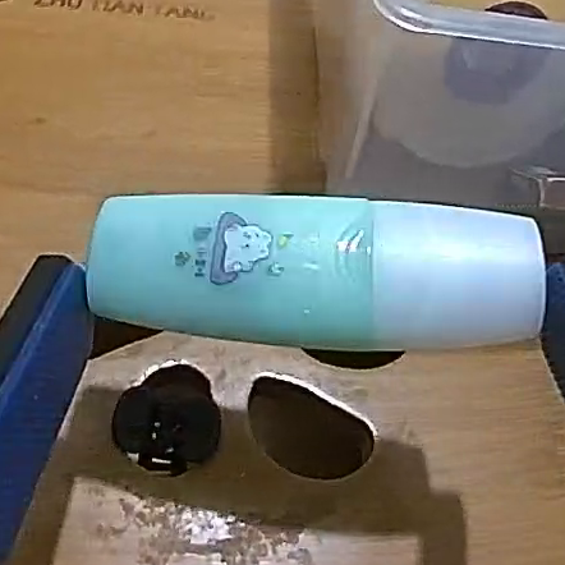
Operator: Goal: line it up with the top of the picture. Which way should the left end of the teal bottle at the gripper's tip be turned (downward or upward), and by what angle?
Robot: turn it 5 degrees down
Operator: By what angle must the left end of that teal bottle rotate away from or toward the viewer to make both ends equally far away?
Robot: turn it 3 degrees toward the viewer
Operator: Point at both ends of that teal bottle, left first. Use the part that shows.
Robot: column 86, row 249 and column 543, row 291
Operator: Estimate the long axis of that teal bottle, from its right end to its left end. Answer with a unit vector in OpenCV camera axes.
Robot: [-0.99, -0.10, 0.09]
